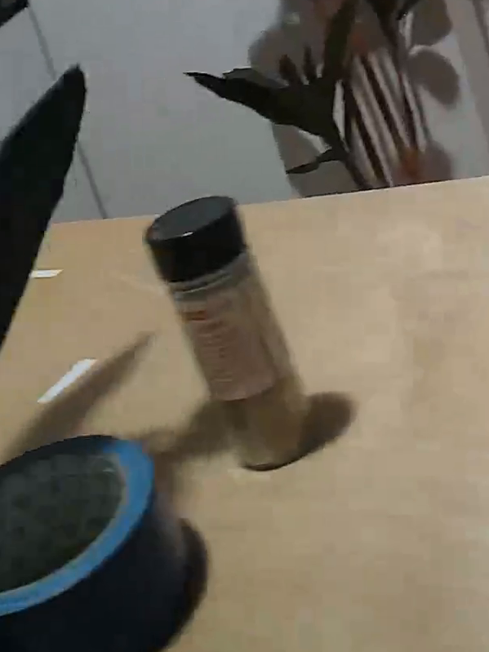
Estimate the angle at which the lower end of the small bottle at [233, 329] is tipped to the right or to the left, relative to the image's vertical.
21 deg right
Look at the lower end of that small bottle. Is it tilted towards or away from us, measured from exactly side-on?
away
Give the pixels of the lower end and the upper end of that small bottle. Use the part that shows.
[285, 463] and [186, 202]
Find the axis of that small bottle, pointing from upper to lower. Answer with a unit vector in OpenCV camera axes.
x=0.33, y=0.83, z=0.45
